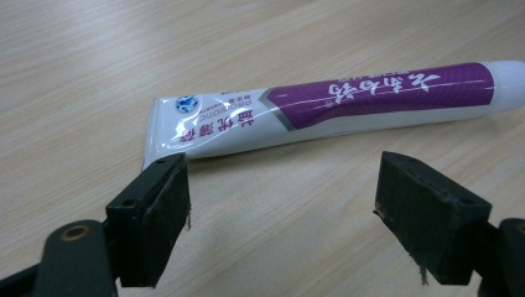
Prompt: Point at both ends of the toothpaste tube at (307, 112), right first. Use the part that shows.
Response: (524, 84) and (138, 134)

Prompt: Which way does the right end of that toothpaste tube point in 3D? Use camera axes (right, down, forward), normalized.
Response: (0.99, -0.12, -0.06)

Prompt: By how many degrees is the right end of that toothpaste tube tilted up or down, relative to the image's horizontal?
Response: 7° up

